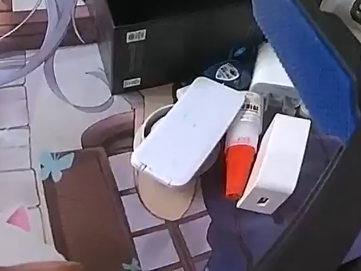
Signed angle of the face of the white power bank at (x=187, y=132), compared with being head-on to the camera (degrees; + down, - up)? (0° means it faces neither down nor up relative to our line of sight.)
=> -30
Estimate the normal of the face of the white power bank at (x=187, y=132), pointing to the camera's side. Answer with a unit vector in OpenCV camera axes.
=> [0.14, -0.49, -0.86]
